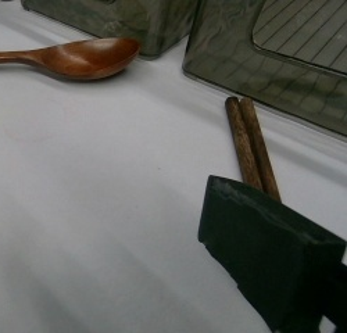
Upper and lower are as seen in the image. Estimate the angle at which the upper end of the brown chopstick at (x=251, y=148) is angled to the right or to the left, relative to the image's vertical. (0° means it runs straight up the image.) 16° left.
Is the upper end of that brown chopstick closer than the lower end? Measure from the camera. No.
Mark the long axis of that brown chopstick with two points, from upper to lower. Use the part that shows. (x=236, y=95) and (x=266, y=202)
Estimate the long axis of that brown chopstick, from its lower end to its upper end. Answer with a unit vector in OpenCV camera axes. x=-0.05, y=-0.79, z=0.61
